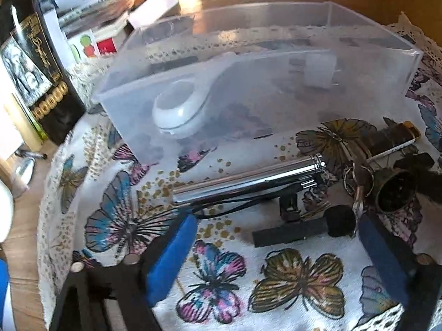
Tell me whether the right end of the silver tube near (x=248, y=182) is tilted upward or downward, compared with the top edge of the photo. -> up
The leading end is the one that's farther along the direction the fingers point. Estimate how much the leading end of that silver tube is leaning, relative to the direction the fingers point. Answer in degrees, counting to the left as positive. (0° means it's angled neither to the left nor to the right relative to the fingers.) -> -75
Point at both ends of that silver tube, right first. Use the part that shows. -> (x=325, y=164) and (x=171, y=199)
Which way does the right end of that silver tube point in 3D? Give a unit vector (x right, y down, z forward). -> [0.98, -0.22, -0.05]
